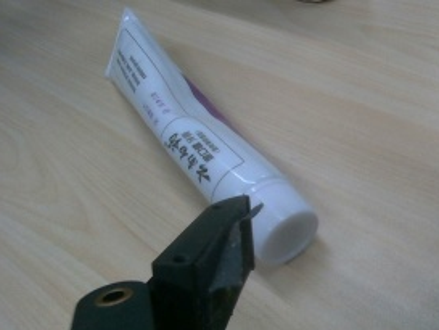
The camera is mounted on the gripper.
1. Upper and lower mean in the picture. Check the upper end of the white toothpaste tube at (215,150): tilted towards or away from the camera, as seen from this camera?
away
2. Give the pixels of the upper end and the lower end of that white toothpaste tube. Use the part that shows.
(97,29) and (308,245)
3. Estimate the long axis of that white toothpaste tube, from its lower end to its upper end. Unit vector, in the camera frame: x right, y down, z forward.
(-0.47, -0.52, 0.71)
